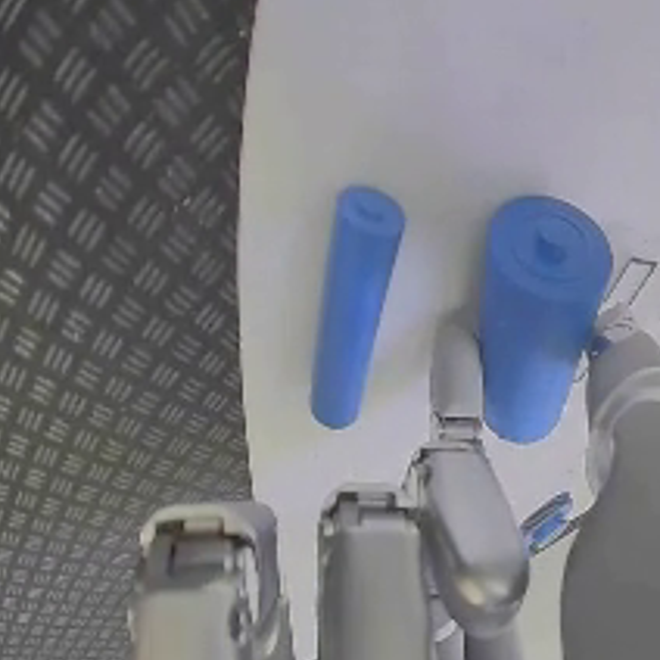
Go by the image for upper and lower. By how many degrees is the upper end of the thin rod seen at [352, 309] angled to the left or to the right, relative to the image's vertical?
right by 10°
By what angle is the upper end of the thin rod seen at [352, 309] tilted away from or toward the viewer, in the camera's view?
toward by 39°
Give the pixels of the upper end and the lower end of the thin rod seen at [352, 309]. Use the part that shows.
[375, 189] and [334, 429]
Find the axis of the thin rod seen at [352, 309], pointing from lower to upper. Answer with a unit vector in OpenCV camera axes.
[0.12, -0.76, -0.64]
